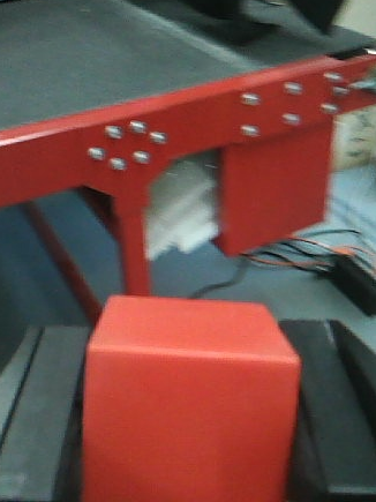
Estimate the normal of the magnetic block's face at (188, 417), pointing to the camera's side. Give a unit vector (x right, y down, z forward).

(0.00, 0.27, -0.96)

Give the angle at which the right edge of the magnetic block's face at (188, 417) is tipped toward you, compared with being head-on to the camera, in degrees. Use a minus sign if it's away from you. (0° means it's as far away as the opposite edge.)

0

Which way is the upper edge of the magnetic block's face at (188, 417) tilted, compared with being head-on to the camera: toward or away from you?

Toward.

